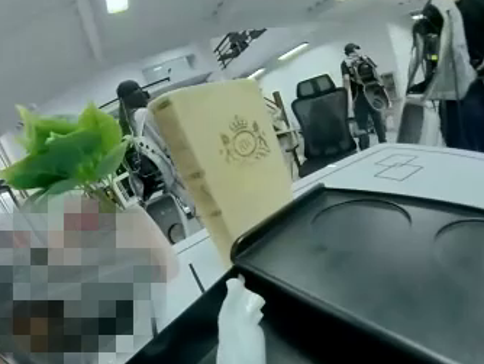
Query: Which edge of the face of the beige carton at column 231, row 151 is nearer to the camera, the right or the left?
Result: the left edge
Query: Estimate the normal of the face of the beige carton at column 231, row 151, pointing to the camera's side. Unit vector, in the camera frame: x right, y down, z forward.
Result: x=0.70, y=-0.13, z=-0.70
